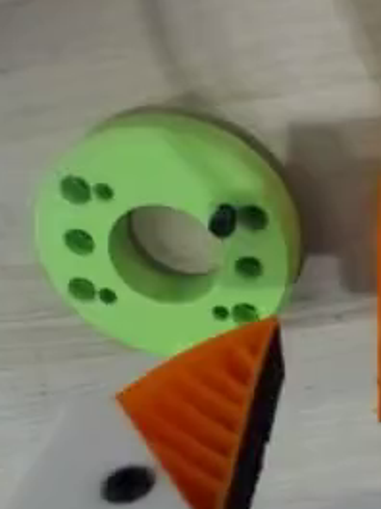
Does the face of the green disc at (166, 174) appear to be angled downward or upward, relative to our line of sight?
Downward
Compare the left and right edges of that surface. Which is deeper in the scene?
The left edge
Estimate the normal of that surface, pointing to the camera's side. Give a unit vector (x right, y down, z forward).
x=-0.26, y=0.46, z=-0.85
